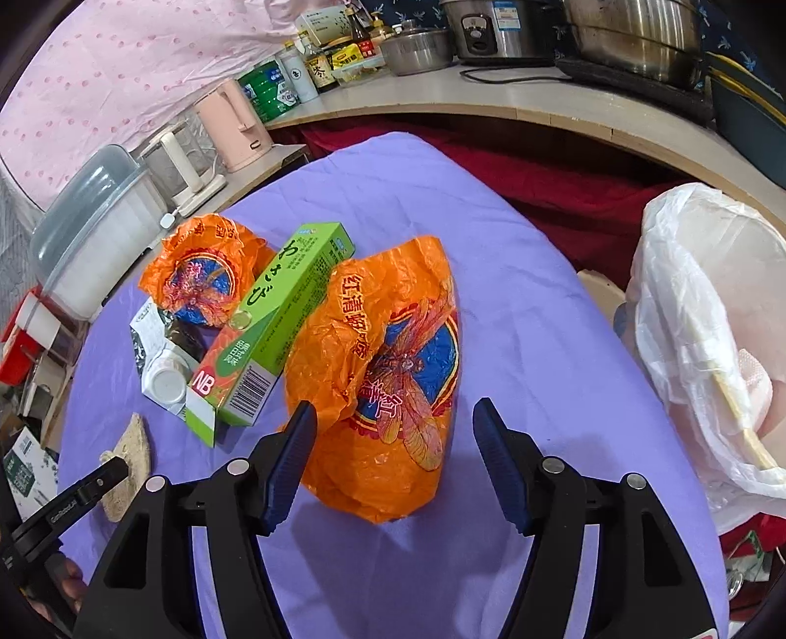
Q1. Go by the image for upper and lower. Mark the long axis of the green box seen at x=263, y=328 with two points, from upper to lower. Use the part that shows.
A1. x=336, y=220 and x=204, y=443

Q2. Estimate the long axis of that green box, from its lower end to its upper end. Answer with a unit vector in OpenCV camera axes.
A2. [0.37, -0.81, 0.45]

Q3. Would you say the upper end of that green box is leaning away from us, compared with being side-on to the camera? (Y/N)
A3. Y

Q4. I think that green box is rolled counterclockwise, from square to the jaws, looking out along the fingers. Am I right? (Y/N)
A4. N

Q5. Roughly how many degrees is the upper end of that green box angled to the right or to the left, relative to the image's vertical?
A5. 31° to the right.

